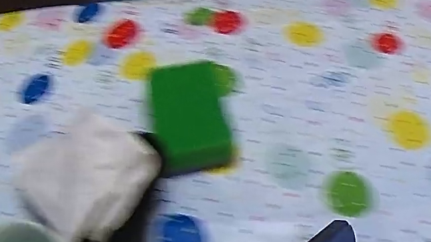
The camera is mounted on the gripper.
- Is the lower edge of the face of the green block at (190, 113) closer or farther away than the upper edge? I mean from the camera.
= closer
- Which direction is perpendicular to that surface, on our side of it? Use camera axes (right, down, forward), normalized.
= (-0.04, -0.70, -0.72)
